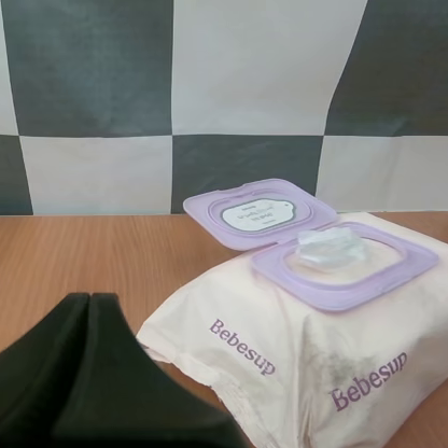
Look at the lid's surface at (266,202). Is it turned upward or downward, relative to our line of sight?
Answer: up
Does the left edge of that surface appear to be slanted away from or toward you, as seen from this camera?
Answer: toward
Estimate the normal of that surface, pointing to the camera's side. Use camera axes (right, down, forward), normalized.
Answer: (0.17, -0.84, -0.52)
